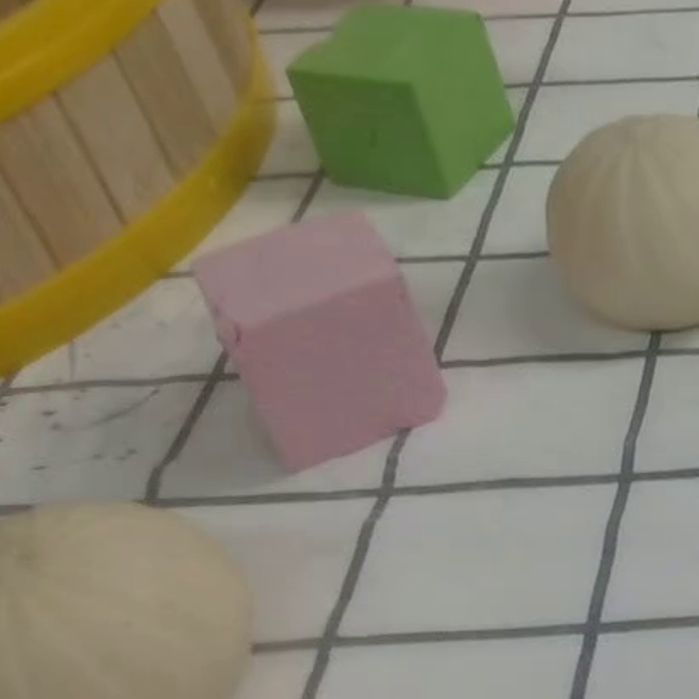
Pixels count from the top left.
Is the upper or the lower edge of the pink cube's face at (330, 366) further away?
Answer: lower
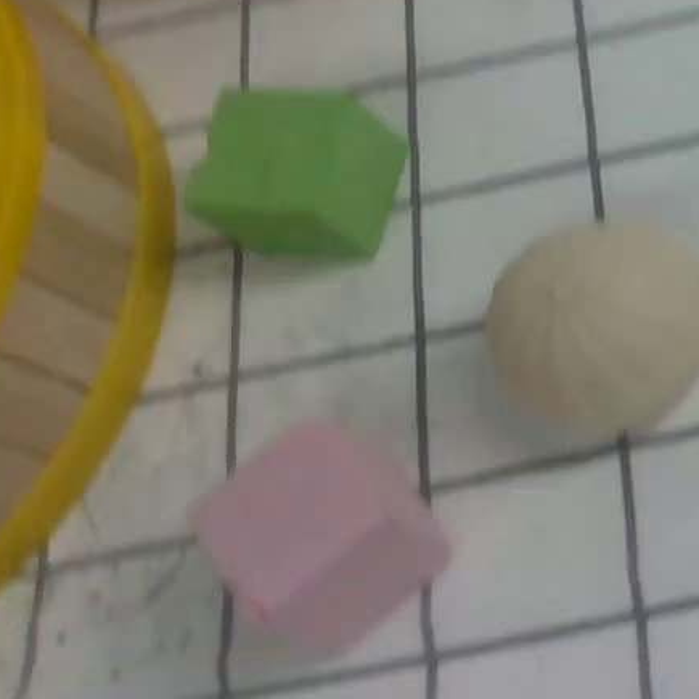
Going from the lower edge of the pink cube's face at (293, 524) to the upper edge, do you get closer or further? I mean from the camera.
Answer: further
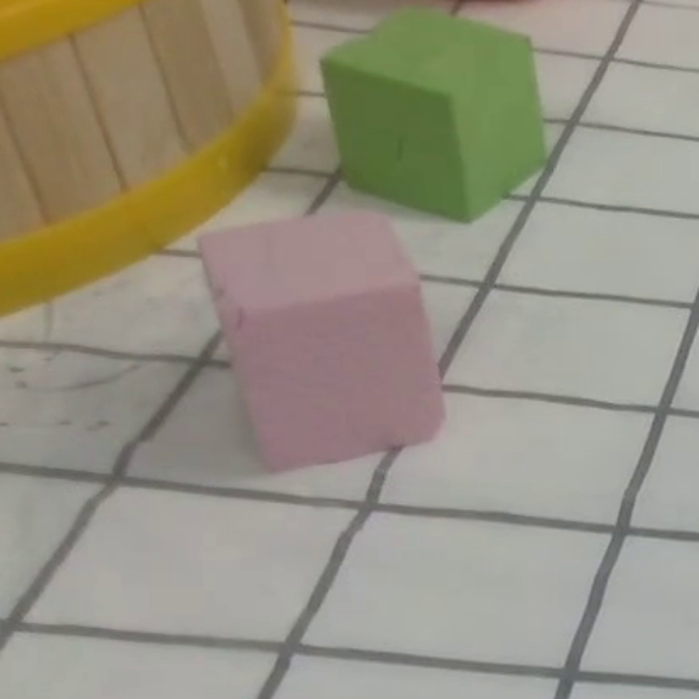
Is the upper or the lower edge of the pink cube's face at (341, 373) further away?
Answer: lower
